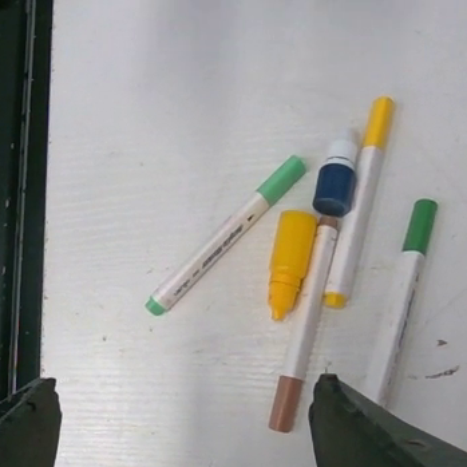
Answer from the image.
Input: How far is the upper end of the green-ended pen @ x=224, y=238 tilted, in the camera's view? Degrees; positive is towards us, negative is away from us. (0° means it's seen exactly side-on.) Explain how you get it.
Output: Ends: upper x=301, y=161; lower x=150, y=312
Axis, lower to upper (right, down, forward): [0.70, -0.70, 0.13]
Result: -7
